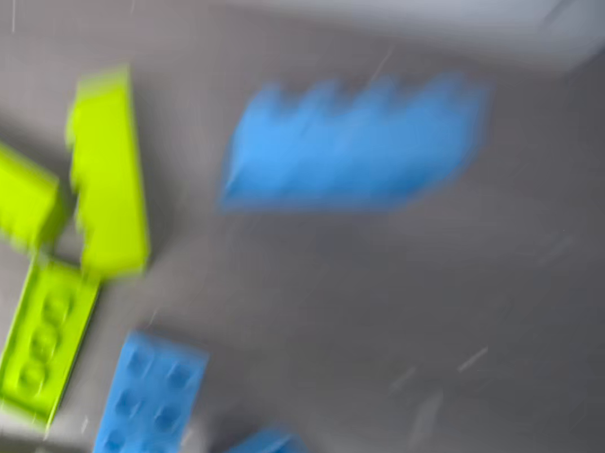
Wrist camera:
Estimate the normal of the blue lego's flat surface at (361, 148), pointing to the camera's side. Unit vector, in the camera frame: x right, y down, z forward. (0.32, -0.15, -0.94)
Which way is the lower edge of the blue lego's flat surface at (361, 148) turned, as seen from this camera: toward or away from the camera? Toward.
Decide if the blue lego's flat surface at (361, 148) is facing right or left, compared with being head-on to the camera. Right.
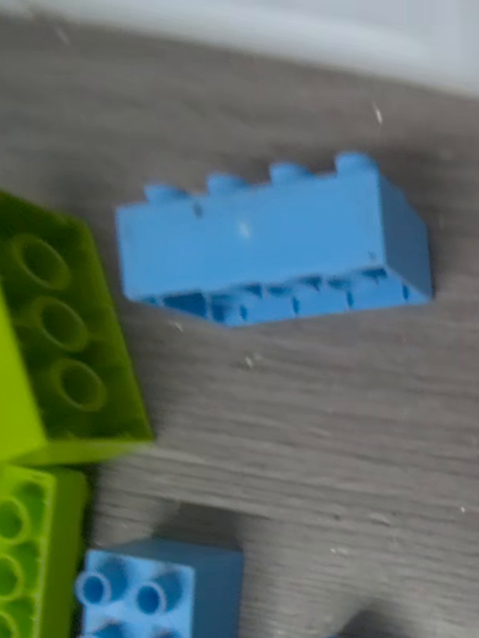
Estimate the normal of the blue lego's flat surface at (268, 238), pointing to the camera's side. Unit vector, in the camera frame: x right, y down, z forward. (-0.58, -0.11, -0.81)
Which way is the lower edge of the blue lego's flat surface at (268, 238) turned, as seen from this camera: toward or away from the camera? Toward.
